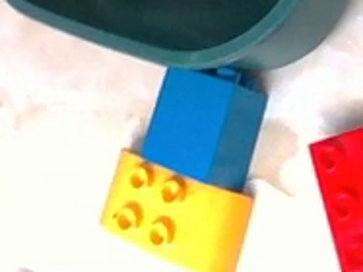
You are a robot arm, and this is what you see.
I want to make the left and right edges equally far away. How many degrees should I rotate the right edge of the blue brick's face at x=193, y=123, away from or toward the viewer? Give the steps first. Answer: Normal (right, down, forward): [-0.49, -0.10, -0.87]
Result: Turn it away from the viewer by 29 deg
